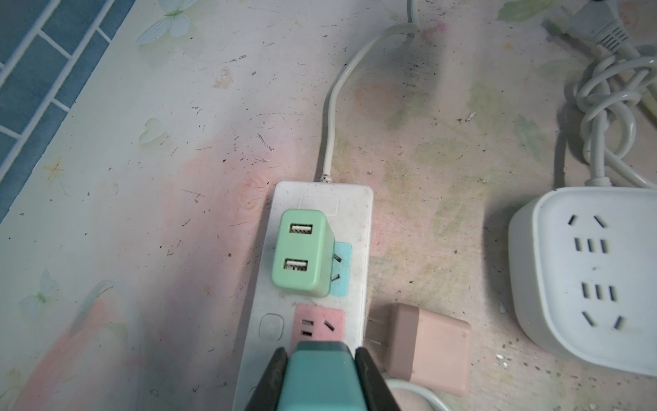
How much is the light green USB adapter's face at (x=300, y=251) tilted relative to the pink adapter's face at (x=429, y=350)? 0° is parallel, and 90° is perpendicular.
4°
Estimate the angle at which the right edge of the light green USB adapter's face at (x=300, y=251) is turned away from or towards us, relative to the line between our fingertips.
Towards us by 9°
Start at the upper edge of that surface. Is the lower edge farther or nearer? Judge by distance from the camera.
Nearer
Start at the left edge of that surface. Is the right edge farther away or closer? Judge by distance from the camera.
Closer
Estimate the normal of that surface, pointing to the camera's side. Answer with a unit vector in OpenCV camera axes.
[-0.11, -0.39, -0.91]
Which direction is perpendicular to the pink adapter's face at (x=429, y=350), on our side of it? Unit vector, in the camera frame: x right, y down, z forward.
[-0.10, -0.33, -0.94]
